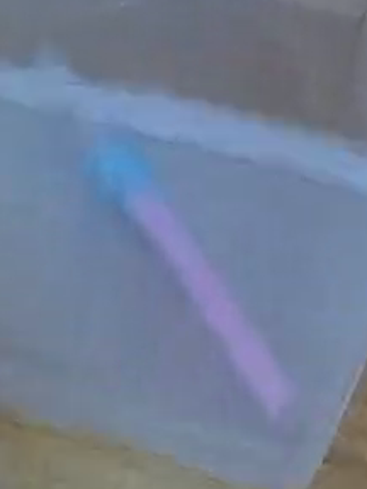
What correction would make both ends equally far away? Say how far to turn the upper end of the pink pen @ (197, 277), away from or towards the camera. Turn it 28 degrees away from the camera
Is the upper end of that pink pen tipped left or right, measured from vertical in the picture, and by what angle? 35 degrees left
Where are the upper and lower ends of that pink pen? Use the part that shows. (101, 145) and (288, 413)
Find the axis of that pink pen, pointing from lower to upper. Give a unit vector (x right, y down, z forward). (-0.52, -0.74, -0.43)
